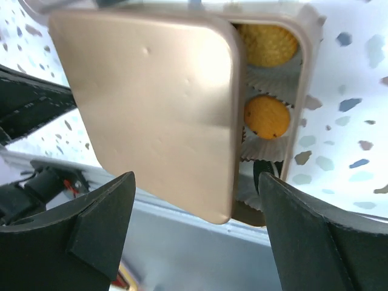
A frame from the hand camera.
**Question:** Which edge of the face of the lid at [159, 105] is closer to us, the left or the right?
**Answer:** Right

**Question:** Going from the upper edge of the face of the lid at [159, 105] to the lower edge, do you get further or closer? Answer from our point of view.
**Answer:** Further

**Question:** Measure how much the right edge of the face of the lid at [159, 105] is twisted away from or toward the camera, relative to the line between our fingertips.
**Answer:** 31° toward

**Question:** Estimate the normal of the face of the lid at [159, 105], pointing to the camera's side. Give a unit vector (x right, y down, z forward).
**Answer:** x=-0.53, y=0.51, z=-0.68

